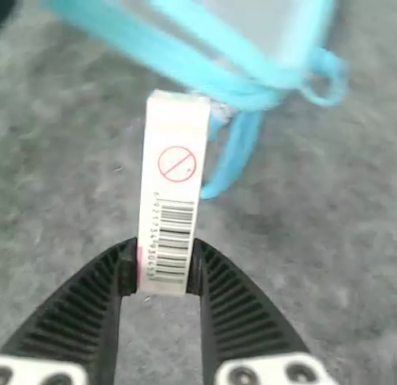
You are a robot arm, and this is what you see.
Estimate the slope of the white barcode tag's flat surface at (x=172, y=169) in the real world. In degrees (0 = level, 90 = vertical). 26 degrees
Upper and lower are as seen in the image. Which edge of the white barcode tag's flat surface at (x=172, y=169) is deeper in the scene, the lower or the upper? Lower
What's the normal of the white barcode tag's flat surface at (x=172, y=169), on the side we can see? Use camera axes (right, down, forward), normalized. (0.03, 0.50, -0.87)
